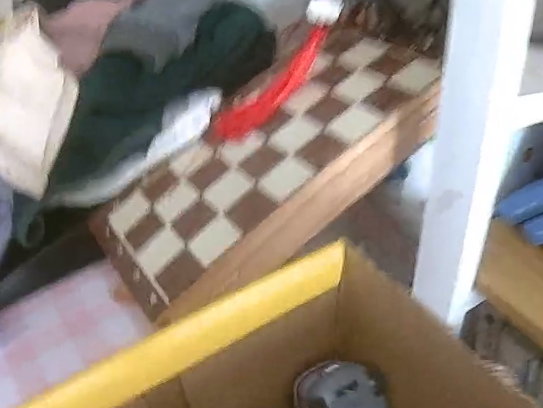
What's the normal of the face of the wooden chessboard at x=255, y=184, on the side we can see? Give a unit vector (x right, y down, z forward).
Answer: (-0.40, -0.63, -0.67)
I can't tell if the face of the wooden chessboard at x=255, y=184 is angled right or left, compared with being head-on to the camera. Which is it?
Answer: left
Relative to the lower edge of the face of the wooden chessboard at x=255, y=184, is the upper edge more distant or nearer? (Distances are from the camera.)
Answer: more distant
